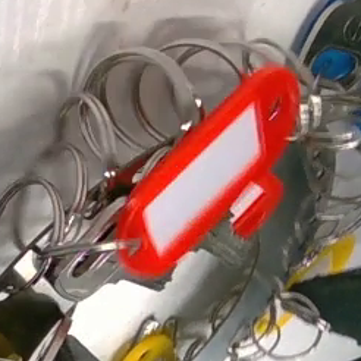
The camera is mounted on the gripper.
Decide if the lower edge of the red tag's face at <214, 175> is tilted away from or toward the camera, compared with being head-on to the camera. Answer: Away
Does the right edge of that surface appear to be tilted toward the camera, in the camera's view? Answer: Nope
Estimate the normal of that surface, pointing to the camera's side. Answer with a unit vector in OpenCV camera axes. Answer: [0.72, 0.37, -0.59]
